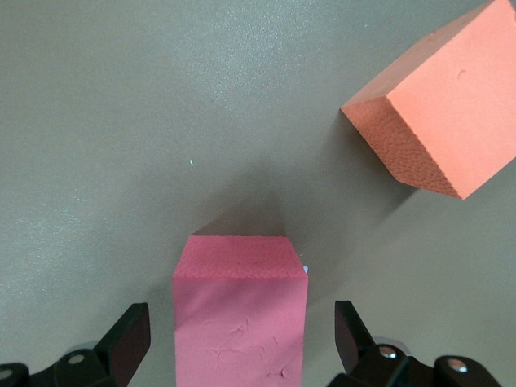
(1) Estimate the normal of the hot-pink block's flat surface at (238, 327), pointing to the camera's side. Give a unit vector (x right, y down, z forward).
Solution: x=0.06, y=0.16, z=-0.99
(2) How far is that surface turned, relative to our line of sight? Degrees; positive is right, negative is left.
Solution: 0
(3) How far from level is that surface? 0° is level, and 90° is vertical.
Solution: 2°
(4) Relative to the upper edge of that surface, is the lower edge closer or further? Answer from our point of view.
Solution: further
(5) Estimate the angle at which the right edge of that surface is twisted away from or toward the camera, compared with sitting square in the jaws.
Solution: away by 3°
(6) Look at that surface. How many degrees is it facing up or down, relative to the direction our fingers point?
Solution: down by 2°
